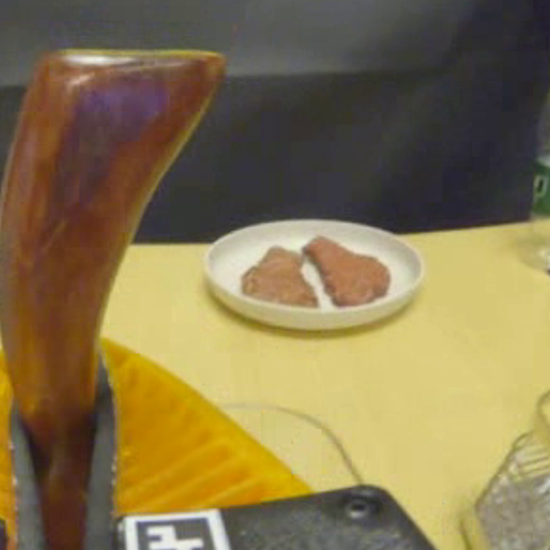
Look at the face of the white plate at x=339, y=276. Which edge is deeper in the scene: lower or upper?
The upper edge

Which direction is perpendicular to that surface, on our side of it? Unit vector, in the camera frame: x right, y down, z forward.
x=0.06, y=-0.87, z=-0.49

